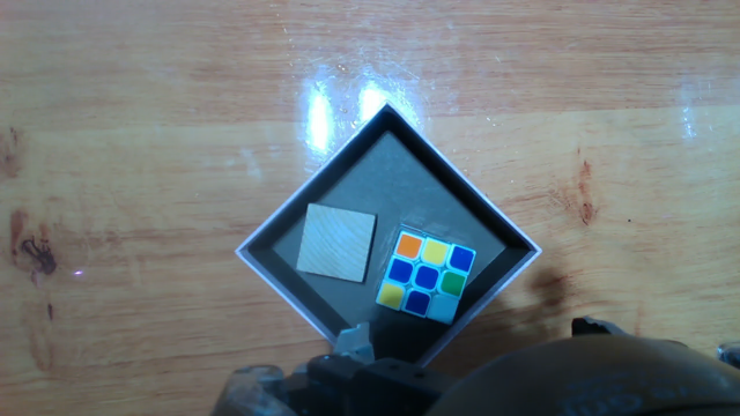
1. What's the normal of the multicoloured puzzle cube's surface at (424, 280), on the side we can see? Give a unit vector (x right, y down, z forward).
(-0.02, 0.02, -1.00)
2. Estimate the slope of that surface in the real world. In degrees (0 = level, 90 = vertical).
0 deg.
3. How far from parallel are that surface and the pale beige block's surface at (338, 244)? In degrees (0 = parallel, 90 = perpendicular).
0 deg.
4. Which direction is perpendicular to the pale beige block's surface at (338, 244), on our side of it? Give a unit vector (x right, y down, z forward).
(-0.01, 0.02, -1.00)
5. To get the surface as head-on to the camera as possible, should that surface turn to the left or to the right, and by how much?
Turn it 4 deg right.
